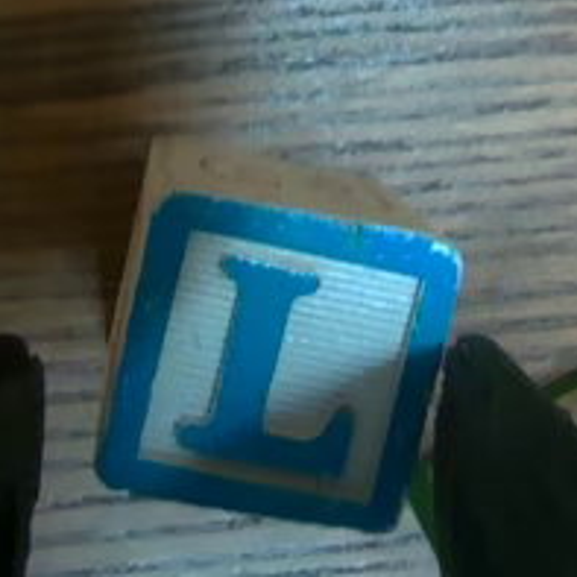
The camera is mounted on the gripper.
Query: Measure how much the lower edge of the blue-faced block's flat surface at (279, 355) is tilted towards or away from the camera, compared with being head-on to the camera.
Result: away from the camera by 22°
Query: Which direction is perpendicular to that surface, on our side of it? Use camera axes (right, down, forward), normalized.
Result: (0.09, 0.31, -0.95)
